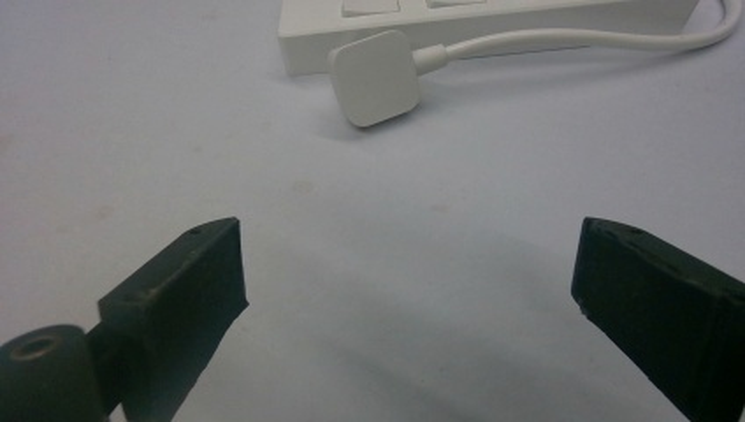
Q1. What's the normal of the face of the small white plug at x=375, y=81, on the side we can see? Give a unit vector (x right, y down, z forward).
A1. (0.25, 0.43, -0.87)

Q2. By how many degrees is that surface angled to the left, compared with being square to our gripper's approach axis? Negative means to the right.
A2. -14

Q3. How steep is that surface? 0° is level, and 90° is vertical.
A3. 63 deg

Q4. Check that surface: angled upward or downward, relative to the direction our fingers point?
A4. Down

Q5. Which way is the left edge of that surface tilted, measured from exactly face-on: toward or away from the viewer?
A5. Toward

